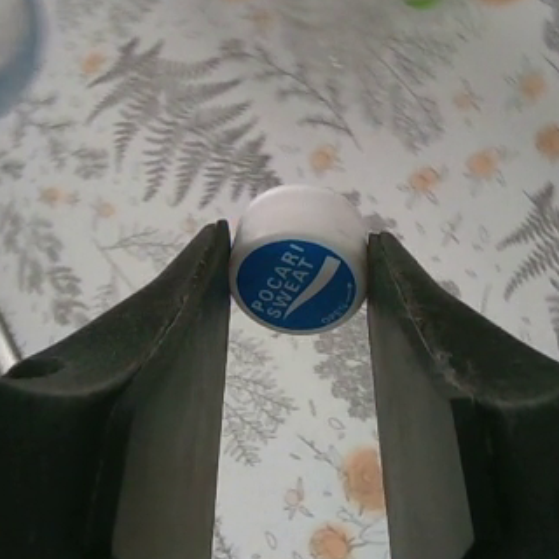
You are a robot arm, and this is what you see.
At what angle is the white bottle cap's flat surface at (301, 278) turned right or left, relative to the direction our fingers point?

1° left.

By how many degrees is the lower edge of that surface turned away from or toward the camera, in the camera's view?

35° away.

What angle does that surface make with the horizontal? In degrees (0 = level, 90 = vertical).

45°.

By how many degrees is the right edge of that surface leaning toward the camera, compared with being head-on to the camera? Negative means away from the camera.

2

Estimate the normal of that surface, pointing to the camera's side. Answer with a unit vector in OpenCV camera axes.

[-0.06, 0.58, -0.81]

